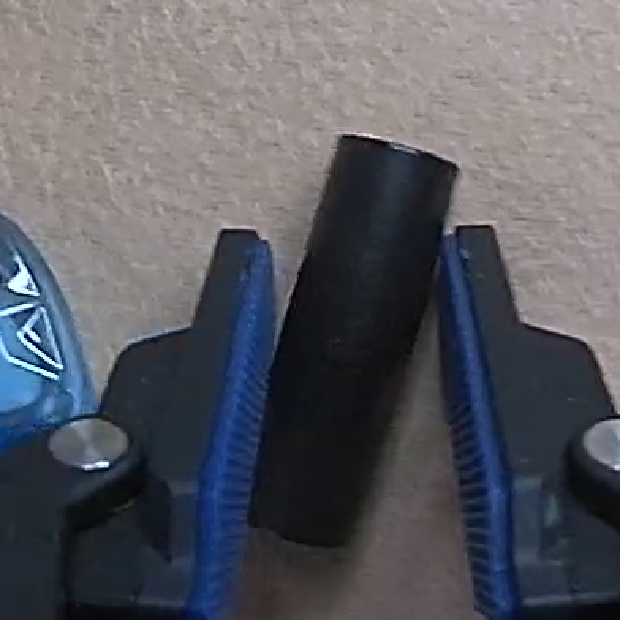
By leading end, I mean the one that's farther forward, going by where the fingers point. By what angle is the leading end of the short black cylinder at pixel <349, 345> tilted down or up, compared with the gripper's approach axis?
60 deg up.
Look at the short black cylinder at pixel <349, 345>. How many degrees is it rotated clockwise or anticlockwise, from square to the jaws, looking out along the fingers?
17 deg clockwise.
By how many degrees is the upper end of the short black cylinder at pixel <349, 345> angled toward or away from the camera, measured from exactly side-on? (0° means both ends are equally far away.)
5 deg toward the camera.
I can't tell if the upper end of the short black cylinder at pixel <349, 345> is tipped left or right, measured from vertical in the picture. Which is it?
Right.
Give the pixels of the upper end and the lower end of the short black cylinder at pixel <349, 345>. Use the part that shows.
<402, 145> and <293, 543>
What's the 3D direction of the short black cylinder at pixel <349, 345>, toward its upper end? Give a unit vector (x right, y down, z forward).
(0.26, -0.96, -0.06)
